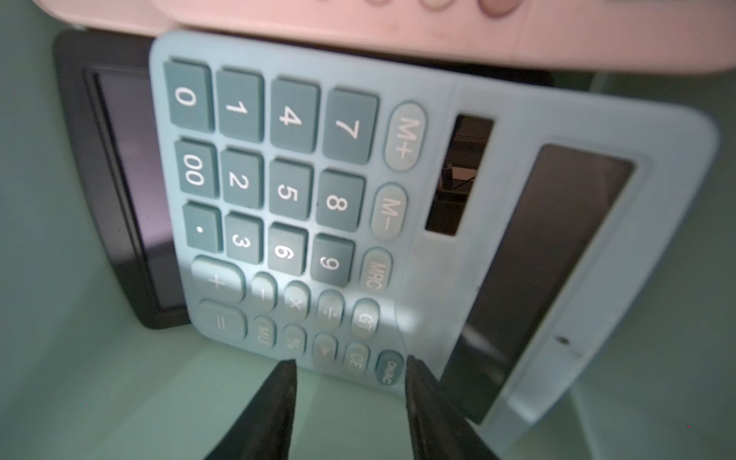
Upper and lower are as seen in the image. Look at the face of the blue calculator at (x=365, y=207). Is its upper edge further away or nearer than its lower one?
nearer
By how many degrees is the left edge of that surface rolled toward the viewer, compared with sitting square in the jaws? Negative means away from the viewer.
-11
